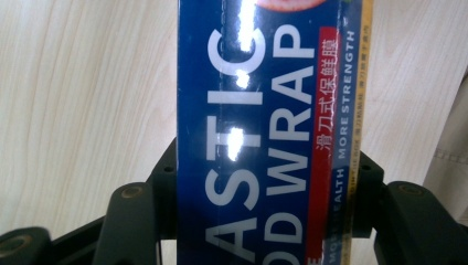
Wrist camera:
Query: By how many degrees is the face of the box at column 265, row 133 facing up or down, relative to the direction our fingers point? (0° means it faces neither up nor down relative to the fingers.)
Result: 10° up.
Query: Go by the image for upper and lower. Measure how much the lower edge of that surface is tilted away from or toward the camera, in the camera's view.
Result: 7° away.
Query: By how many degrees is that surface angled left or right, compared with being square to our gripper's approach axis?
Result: 2° left.
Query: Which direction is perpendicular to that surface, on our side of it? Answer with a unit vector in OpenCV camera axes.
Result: (-0.04, 0.13, -0.99)
